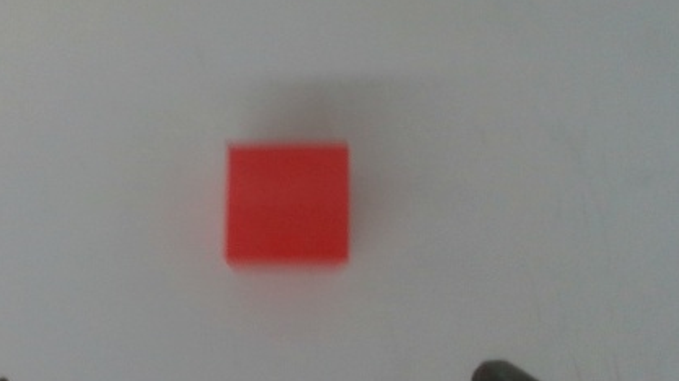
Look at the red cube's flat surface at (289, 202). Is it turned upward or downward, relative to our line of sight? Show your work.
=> Normal (right, down, forward): [0.07, -0.19, -0.98]
Result: upward
